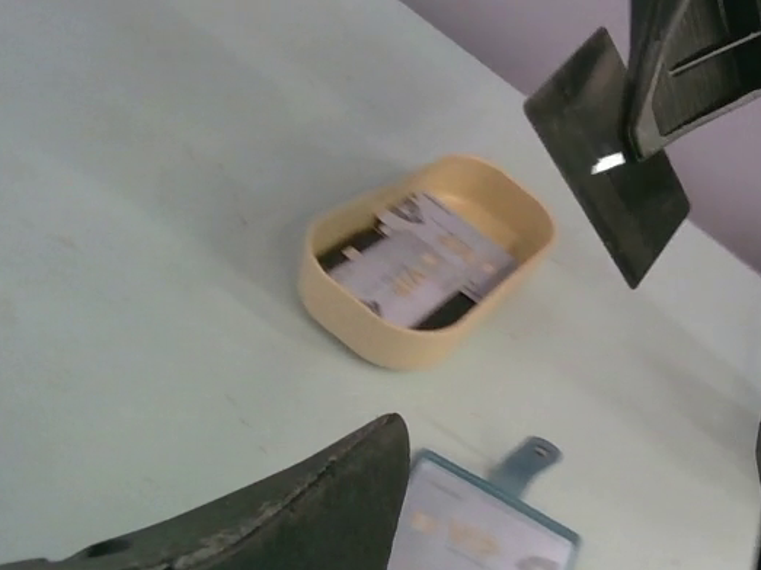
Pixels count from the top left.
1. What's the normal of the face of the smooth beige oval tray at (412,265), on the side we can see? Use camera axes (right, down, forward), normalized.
x=0.28, y=-0.66, z=-0.70
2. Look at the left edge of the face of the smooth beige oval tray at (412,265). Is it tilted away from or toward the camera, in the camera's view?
toward
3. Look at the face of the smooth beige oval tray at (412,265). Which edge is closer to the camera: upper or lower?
lower
